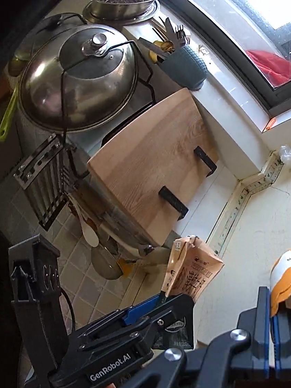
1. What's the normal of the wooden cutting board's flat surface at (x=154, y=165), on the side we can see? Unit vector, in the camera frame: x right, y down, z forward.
x=0.56, y=-0.06, z=-0.82
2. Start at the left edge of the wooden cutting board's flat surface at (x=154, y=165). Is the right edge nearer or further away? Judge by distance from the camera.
further away
